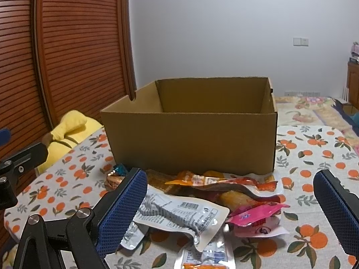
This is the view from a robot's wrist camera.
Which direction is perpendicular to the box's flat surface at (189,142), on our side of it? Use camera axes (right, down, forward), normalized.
[-0.33, 0.50, -0.80]

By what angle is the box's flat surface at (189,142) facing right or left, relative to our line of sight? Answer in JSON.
{"direction": "left", "degrees": 20}

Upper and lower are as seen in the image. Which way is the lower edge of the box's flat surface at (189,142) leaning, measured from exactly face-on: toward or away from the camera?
Away.

